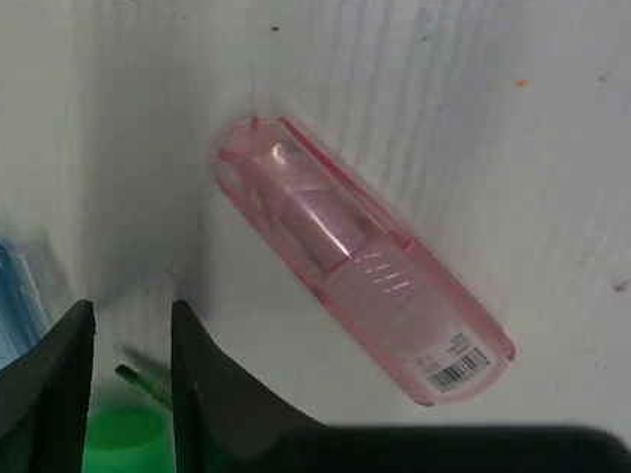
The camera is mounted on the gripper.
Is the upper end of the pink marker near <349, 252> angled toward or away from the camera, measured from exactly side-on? toward
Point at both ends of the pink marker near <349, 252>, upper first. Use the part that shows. <230, 131> and <483, 389>
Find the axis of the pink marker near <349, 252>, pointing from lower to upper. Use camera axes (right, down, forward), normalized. x=-0.64, y=-0.67, z=-0.37
